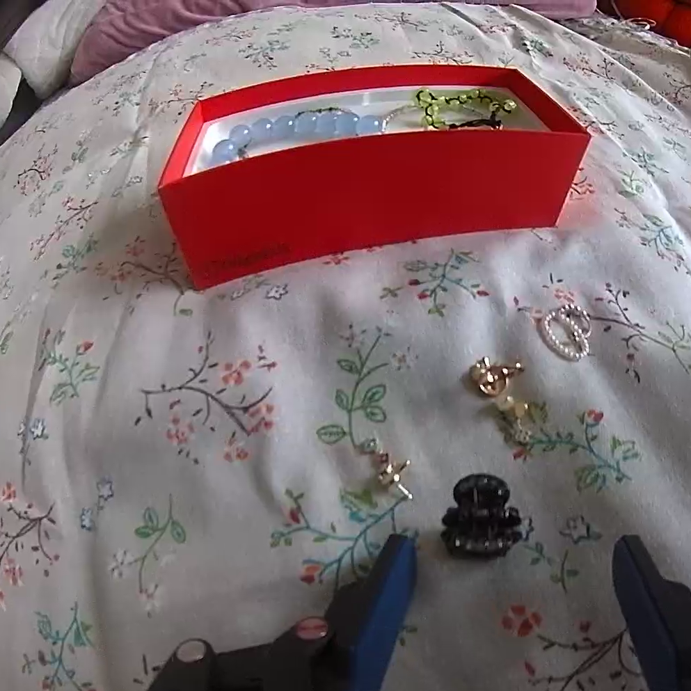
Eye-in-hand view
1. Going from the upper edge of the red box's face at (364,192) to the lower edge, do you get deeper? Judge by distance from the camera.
Yes
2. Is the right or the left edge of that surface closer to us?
The left edge
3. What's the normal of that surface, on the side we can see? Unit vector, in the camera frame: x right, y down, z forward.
[0.19, 0.76, -0.62]
